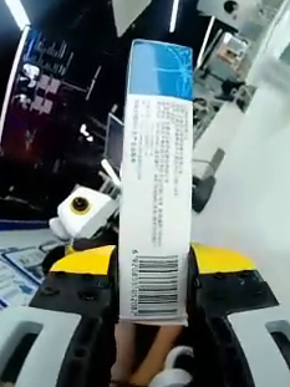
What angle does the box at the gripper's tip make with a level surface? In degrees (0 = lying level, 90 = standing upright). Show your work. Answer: Ends: upper 161,40; lower 151,324
Axis, lower to upper (right, down, forward): [0.04, -1.00, 0.04]
Up: [-0.86, -0.51, 0.05]
Result: 29°
